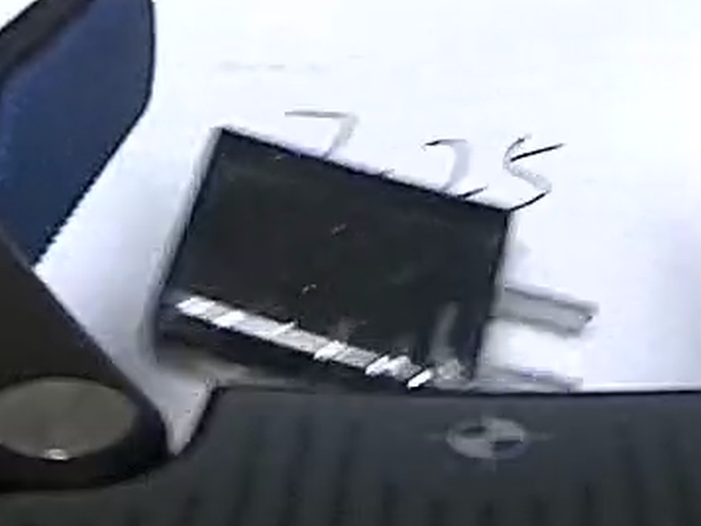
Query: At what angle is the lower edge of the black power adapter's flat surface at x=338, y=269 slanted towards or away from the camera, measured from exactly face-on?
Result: 17° towards.
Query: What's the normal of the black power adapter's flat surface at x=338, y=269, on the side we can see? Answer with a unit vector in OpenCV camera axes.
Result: (0.08, -0.30, -0.95)
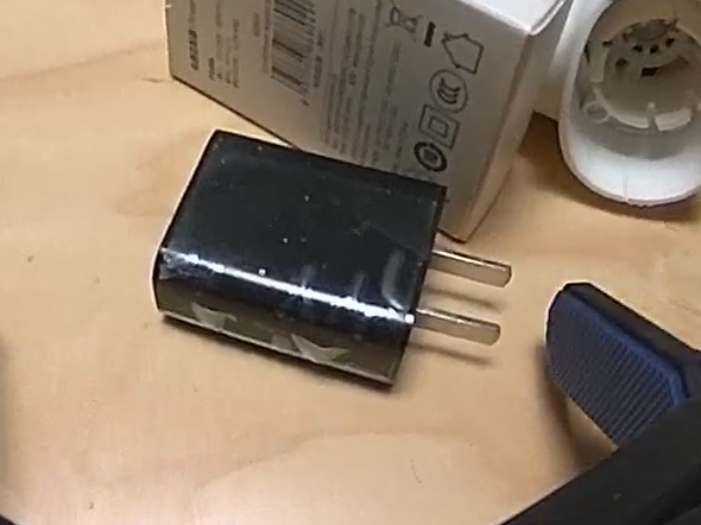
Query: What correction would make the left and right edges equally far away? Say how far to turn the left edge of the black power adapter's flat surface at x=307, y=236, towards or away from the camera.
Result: Turn it 1° away from the camera.
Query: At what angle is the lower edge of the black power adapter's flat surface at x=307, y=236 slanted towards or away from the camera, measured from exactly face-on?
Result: 30° towards.
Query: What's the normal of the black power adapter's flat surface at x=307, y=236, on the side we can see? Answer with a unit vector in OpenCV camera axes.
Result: (0.06, -0.47, -0.88)
